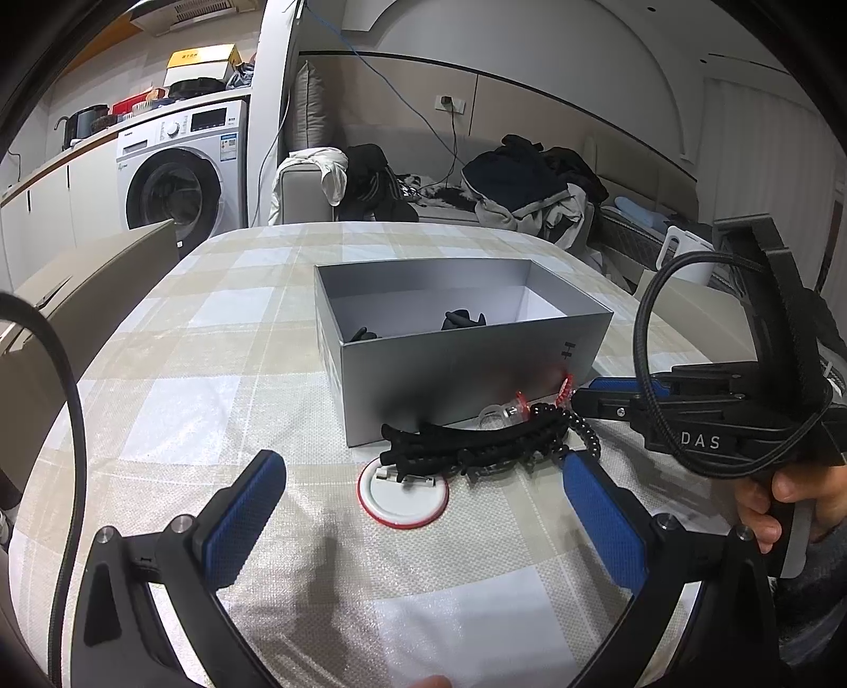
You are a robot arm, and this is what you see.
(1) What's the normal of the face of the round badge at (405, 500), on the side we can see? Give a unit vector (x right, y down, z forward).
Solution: [0.13, -0.83, -0.54]
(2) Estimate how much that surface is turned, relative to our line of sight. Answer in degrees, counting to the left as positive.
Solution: -6
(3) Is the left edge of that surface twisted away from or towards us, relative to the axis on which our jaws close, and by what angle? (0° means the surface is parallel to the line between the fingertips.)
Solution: 7° towards
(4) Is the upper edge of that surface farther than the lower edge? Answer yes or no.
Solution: yes
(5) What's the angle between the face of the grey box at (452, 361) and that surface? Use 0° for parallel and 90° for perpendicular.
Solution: 89°
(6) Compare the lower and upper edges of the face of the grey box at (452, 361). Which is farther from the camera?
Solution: lower
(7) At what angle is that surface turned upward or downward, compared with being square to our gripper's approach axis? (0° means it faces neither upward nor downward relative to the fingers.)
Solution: 22° down
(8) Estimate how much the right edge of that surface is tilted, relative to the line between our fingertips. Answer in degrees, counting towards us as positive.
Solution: -22
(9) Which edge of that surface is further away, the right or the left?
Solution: right
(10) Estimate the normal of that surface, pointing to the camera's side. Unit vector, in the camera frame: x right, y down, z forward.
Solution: [0.37, 0.53, -0.76]
